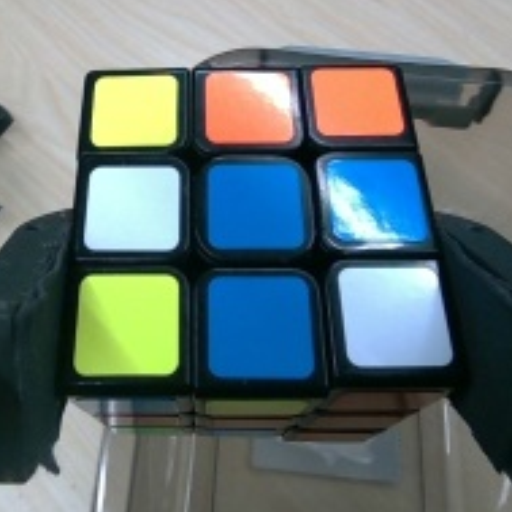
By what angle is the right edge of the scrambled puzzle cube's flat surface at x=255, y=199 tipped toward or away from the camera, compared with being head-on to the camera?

6 degrees away

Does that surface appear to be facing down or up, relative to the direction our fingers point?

Up

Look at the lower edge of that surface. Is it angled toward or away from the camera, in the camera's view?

Toward

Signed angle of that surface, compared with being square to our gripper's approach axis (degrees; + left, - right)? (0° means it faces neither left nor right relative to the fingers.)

1

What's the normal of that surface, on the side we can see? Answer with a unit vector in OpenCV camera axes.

(0.09, -0.34, -0.93)

